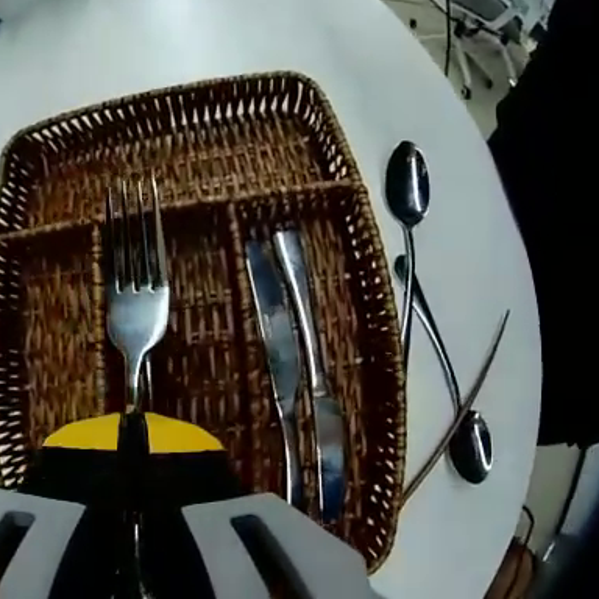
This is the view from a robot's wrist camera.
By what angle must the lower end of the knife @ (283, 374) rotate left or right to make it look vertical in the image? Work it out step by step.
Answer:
Ends: lower (293, 508); upper (257, 240)
Result: Turn it left by 8°
